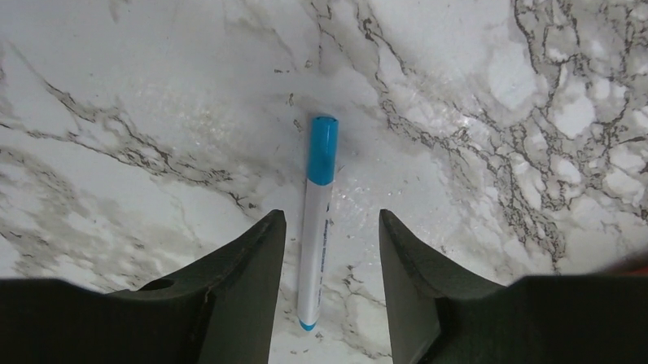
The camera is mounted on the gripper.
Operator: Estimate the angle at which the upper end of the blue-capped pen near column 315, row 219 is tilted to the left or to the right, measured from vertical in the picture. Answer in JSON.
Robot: {"direction": "right", "degrees": 5}
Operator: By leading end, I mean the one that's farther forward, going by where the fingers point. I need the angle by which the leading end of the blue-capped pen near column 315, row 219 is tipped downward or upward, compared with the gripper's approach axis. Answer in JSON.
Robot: {"direction": "up", "degrees": 61}
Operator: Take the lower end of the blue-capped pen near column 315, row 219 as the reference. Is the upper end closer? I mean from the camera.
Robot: Yes.
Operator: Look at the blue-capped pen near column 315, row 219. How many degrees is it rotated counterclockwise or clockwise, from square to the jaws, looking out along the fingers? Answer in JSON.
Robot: {"direction": "CW", "degrees": 7}
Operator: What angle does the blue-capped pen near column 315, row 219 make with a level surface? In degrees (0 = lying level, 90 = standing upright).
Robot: 1°.
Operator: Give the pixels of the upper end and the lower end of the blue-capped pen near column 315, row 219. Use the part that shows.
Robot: column 324, row 115 and column 306, row 330
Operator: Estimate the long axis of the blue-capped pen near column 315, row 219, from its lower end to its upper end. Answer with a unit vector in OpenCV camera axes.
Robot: x=0.08, y=-0.92, z=-0.38
